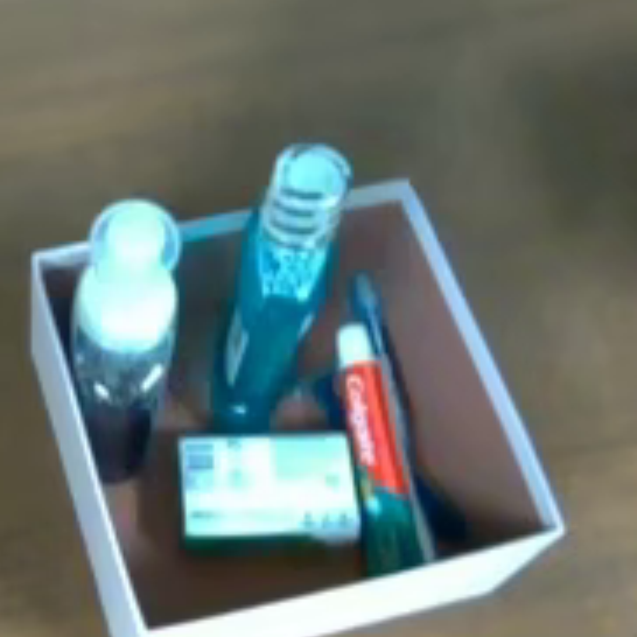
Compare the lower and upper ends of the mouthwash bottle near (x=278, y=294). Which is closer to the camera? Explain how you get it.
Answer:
Ends: upper (x=324, y=146); lower (x=235, y=434)
Axis, lower to upper (right, down, forward): [0.22, -0.63, -0.74]
Result: The upper end.
